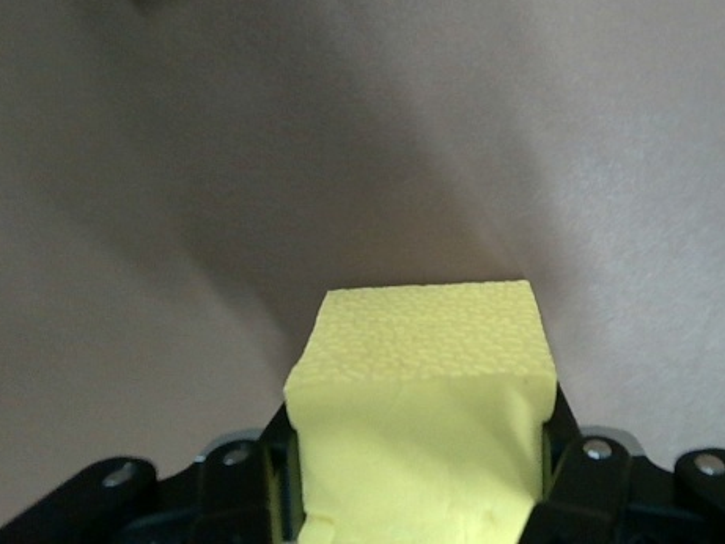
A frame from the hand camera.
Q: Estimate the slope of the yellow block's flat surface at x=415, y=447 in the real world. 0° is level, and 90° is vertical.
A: 1°
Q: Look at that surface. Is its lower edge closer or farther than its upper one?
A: Farther
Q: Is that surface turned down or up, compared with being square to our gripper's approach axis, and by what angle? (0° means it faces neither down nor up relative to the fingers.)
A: Up by 2°
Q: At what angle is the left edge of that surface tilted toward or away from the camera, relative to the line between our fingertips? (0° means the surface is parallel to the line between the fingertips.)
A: Away from the camera by 1°
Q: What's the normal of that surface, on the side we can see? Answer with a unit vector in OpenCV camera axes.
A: (-0.18, 0.24, -0.95)
